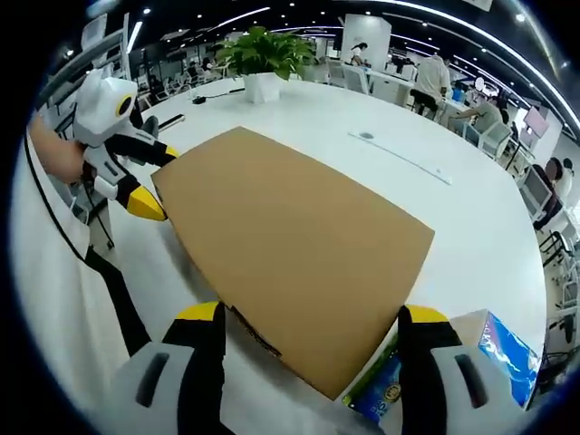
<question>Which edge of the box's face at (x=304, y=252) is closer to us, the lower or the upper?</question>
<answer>the lower edge</answer>
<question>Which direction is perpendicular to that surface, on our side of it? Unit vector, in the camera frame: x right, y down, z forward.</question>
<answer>(-0.04, -0.63, -0.78)</answer>
